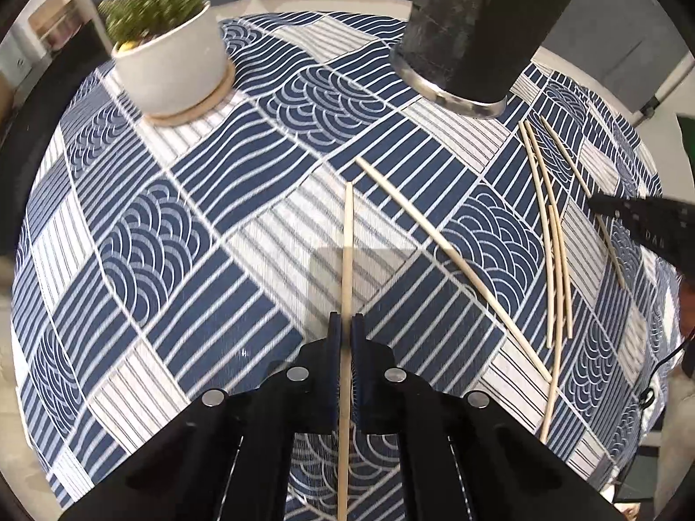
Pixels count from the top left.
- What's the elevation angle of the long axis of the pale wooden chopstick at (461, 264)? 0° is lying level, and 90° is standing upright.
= 1°.
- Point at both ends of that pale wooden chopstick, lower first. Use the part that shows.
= (550, 381) and (356, 156)
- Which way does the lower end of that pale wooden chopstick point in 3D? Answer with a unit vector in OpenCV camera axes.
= (0.67, 0.73, -0.12)
